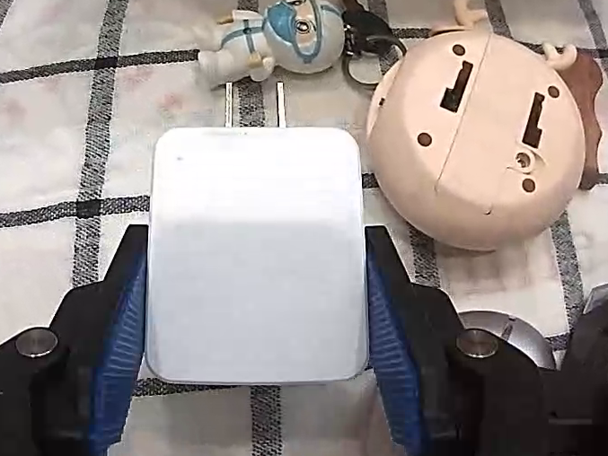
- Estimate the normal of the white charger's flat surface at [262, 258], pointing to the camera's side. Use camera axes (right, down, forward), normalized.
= x=0.12, y=-0.16, z=-0.98
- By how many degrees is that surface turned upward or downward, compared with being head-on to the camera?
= Up by 6 degrees.
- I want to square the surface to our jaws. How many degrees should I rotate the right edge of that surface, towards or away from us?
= Turn it towards us by 1 degree.
